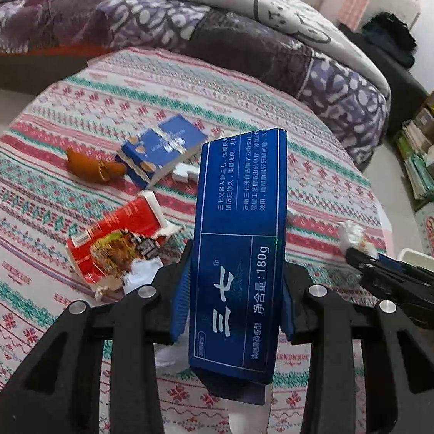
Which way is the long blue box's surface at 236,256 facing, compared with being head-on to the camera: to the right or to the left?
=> left
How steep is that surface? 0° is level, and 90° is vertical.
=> 45 degrees
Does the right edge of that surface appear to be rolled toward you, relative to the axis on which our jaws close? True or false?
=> true
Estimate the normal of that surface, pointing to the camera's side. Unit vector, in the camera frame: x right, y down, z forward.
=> (-0.45, -0.14, -0.88)
